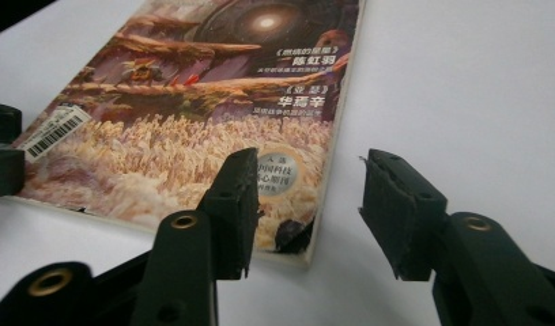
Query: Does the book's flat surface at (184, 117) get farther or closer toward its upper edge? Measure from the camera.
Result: Farther
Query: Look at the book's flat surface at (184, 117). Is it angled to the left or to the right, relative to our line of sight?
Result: To the left
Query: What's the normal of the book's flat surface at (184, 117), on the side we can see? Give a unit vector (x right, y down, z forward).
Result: (-0.17, -0.53, -0.83)
